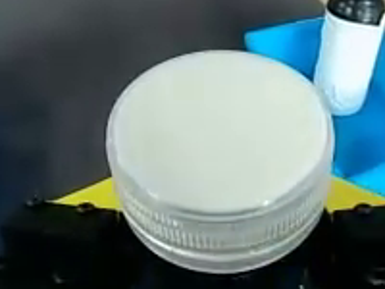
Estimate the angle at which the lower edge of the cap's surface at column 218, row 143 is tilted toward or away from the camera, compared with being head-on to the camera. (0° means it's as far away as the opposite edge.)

35 degrees toward the camera

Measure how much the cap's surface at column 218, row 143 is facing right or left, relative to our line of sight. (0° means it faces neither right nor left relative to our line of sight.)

3 degrees left

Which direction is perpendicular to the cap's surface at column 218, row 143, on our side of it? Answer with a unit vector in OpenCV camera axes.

(-0.08, -0.57, -0.82)

